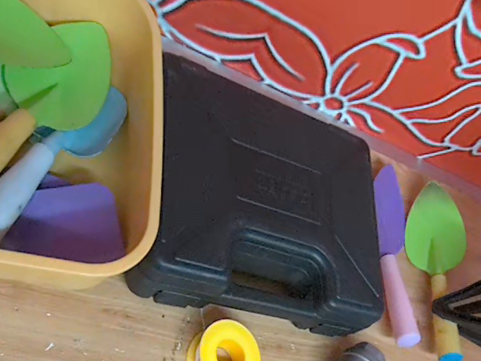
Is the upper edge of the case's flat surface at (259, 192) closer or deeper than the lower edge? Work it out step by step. Normal (right, down, forward): [0.47, -0.51, -0.72]
Result: deeper
